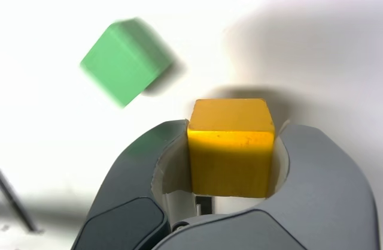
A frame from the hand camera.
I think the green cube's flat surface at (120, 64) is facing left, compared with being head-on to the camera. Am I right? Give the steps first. Normal (right, down, forward): (-0.16, 0.45, -0.88)
Result: yes
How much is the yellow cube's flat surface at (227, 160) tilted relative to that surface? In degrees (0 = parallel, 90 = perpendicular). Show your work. Normal (right, down, forward): (-0.14, 0.40, -0.90)
Other normal: (-0.16, 0.45, -0.88)
Result: 4 deg
